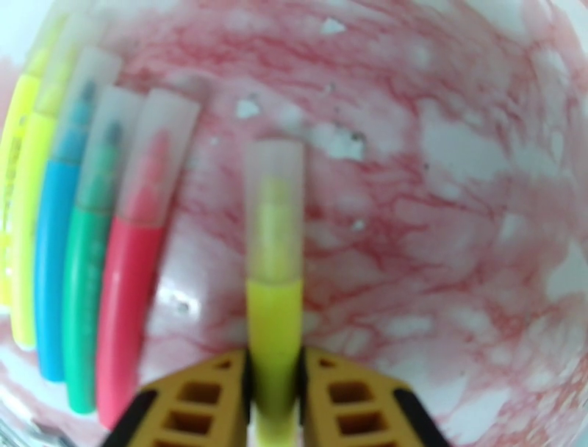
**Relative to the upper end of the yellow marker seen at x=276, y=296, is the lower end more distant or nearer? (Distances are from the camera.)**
More distant.

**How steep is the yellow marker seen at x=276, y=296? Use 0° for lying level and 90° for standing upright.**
2°.

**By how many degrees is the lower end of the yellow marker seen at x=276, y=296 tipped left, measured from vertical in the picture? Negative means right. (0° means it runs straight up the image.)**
1

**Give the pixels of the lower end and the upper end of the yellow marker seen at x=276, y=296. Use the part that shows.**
x=273, y=446 and x=278, y=139

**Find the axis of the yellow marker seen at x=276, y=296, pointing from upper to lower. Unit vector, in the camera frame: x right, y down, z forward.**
(-0.02, 0.99, 0.14)

